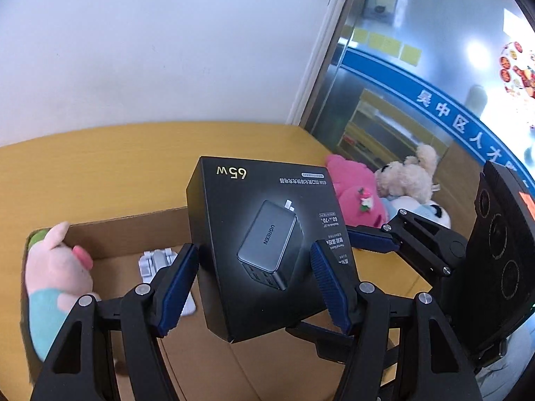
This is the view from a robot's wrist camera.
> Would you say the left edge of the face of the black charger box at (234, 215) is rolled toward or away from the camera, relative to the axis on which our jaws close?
Toward the camera.
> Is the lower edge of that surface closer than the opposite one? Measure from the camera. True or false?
True.
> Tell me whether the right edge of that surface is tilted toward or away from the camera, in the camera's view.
Away from the camera.
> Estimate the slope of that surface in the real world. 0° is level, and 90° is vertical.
29 deg.
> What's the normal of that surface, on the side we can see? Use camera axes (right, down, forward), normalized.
(0.47, -0.30, -0.83)
